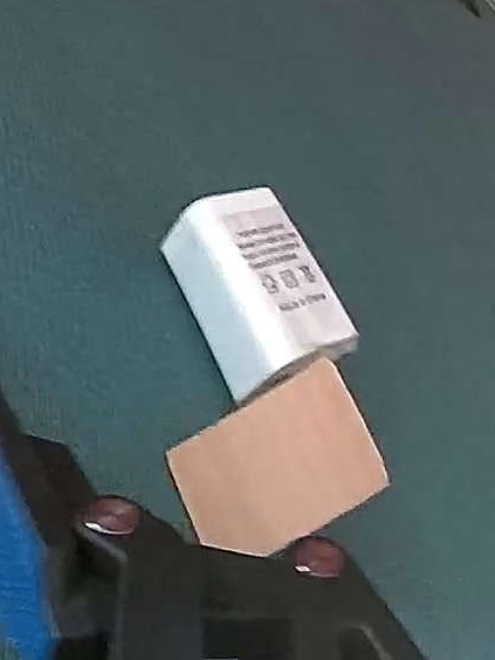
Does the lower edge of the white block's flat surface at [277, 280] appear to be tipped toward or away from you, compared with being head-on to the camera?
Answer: Toward
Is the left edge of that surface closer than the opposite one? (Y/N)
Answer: Y
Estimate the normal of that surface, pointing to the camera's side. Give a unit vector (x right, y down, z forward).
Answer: (0.51, -0.52, -0.68)
